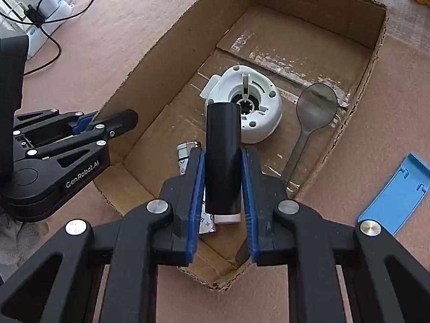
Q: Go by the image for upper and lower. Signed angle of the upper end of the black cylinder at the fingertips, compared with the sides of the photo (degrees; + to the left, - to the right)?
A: 1
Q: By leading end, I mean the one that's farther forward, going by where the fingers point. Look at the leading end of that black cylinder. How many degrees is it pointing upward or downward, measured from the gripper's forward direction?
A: Upward by 59 degrees
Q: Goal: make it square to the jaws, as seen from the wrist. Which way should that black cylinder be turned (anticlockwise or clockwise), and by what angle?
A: Turn it clockwise by 1 degree
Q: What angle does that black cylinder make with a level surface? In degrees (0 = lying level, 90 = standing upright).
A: 15 degrees
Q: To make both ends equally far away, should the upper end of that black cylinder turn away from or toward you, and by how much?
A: 0 degrees
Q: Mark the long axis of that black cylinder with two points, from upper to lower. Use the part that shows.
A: (222,102) and (223,215)
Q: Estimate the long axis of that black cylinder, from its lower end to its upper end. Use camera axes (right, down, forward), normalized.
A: (-0.01, -1.00, 0.00)
